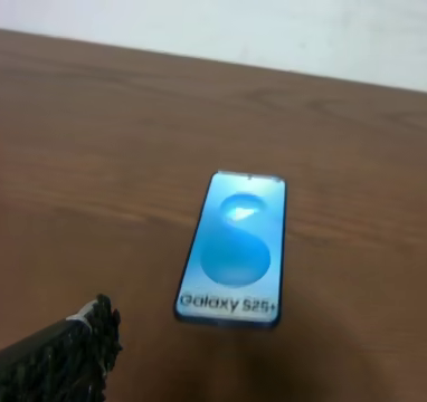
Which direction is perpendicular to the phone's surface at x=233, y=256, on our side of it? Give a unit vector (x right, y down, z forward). [-0.03, -0.72, -0.69]
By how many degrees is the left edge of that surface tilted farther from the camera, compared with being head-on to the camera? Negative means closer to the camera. 0
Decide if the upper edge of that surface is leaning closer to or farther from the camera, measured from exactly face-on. Farther from the camera.
